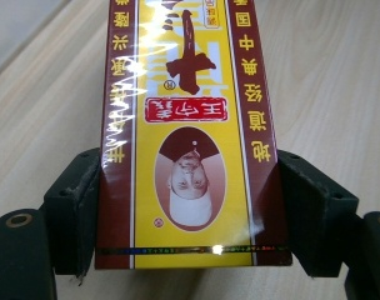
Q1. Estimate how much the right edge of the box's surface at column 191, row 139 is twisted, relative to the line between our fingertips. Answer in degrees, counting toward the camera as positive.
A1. -1

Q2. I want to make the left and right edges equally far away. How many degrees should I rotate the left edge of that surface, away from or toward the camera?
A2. turn it 7 degrees away from the camera

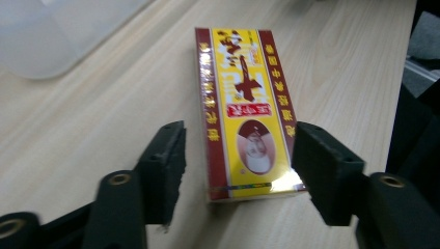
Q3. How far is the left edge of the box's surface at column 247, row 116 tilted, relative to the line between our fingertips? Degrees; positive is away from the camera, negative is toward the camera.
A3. -8

